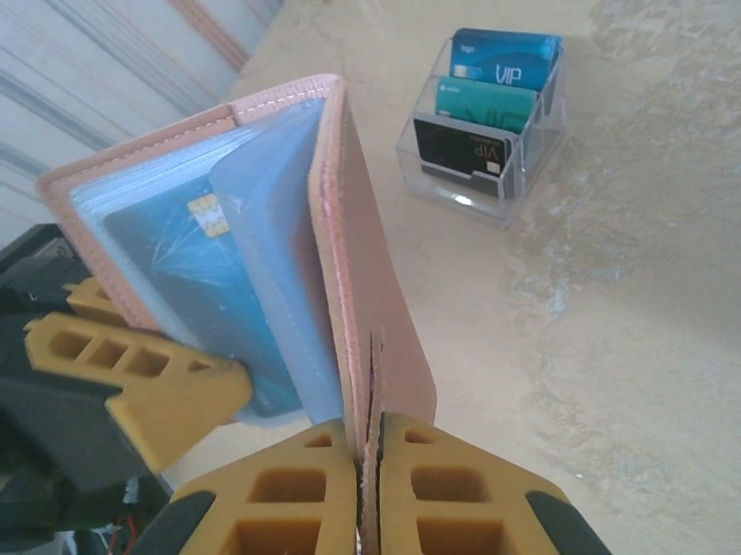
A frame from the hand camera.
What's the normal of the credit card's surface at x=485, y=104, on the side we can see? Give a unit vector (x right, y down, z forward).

[-0.71, 0.25, -0.66]

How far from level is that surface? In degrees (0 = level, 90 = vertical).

39 degrees

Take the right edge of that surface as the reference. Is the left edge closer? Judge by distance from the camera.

no

